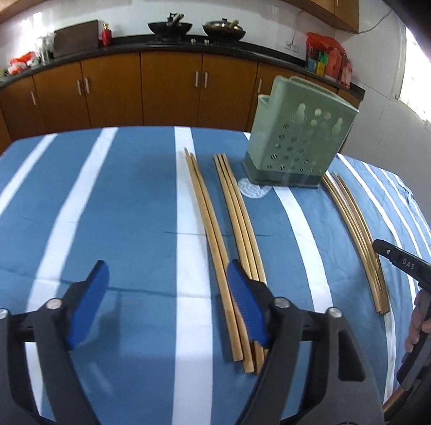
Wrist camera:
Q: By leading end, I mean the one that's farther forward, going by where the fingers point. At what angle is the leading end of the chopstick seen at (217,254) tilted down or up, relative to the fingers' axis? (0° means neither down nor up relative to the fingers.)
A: 35 deg up
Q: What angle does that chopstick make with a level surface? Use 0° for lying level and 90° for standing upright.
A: 0 deg
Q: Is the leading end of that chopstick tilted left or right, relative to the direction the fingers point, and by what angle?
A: 6 deg left
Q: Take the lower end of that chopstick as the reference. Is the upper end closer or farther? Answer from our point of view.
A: farther
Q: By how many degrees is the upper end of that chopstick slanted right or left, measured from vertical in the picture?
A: 13 deg left
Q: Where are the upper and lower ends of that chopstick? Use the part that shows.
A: (188,148) and (238,361)
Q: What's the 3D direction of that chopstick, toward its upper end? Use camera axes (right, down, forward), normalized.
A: (-0.23, -0.76, 0.61)
